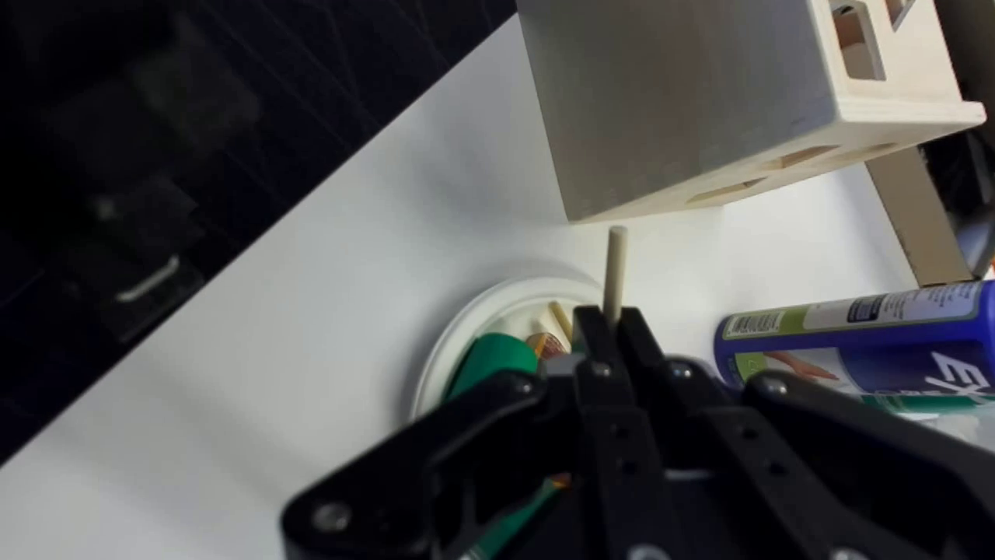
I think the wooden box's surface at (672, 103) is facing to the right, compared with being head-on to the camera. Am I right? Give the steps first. Normal (right, down, forward): x=-0.82, y=0.16, z=-0.55
Result: nope
